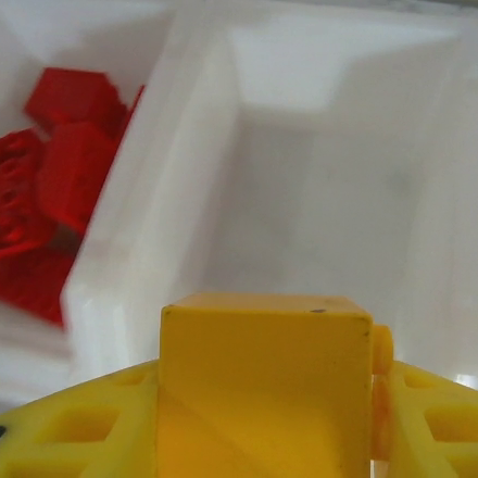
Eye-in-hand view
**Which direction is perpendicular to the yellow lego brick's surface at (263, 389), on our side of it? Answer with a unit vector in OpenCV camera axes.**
(-0.13, 0.01, -0.99)

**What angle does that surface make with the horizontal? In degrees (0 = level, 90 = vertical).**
23 degrees

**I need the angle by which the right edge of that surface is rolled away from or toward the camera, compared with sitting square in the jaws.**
toward by 3 degrees

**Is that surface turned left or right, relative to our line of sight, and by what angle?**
left by 4 degrees

